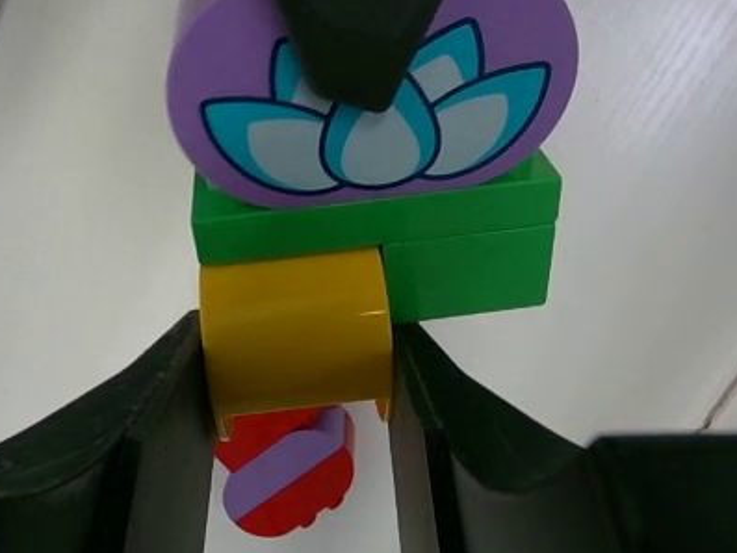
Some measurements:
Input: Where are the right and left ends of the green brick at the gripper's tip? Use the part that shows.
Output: (562, 200) and (193, 242)
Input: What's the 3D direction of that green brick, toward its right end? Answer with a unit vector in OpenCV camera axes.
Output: (0.99, -0.11, 0.03)
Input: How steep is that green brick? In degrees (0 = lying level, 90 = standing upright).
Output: 4 deg
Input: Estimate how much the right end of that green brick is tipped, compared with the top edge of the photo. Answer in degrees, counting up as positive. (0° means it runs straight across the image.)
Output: 7
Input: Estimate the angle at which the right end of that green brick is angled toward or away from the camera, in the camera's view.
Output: 3 deg away
